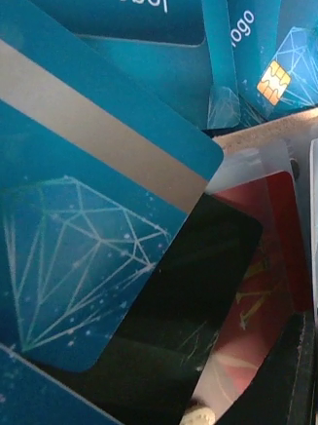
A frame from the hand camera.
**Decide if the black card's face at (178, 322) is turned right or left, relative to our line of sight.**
right

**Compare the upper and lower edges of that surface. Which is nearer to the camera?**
the upper edge

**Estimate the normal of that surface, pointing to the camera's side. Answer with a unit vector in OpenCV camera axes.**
(0.44, 0.10, -0.89)

